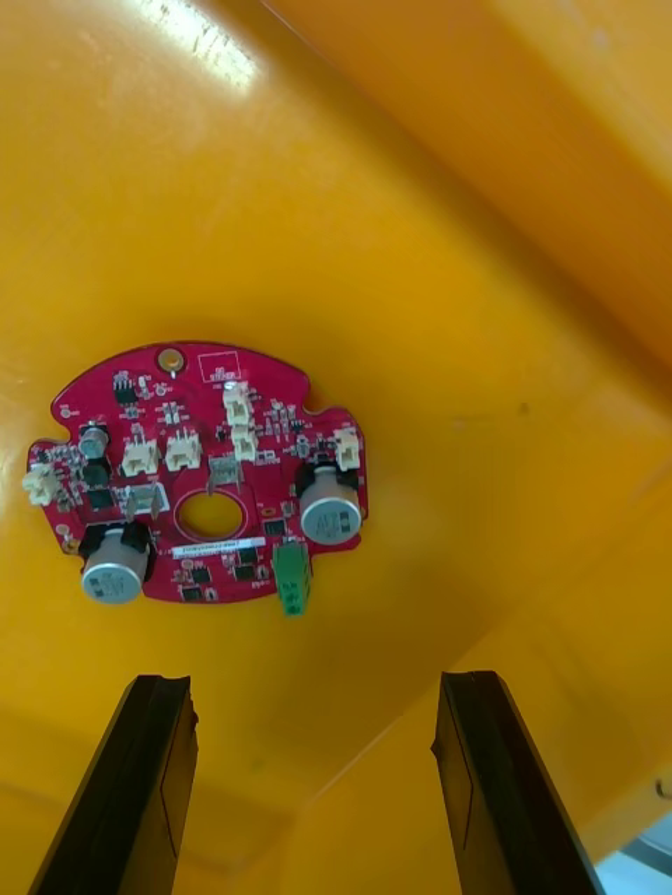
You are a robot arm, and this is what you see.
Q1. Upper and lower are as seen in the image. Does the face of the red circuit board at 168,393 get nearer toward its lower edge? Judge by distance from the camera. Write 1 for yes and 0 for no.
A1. 0

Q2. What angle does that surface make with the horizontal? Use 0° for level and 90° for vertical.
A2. 8°

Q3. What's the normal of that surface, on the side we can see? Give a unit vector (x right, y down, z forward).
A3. x=0.10, y=0.54, z=-0.83

